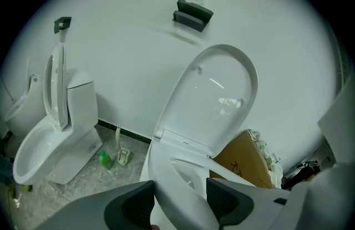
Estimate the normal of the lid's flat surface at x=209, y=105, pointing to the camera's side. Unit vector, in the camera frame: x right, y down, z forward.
[-0.02, 0.32, -0.95]
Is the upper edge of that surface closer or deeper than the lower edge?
Closer.
